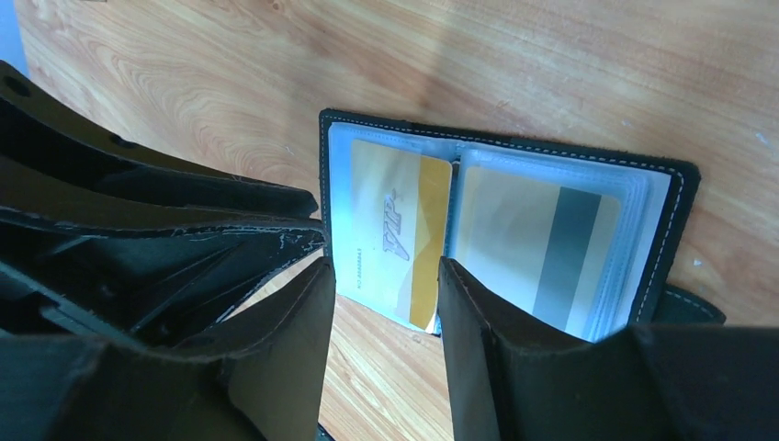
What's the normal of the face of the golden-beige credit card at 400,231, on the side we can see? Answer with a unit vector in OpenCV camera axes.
(-0.60, 0.29, -0.75)
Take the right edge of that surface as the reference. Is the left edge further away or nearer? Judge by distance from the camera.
Further away
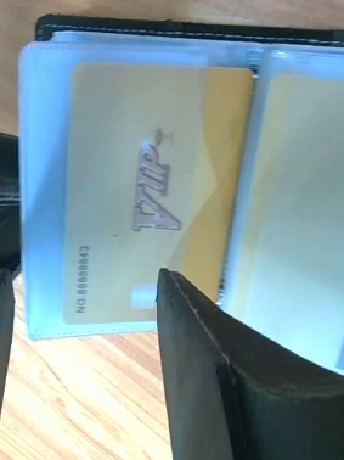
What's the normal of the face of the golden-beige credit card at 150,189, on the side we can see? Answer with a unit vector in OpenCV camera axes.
(0.29, 0.41, -0.87)
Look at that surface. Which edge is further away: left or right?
Right
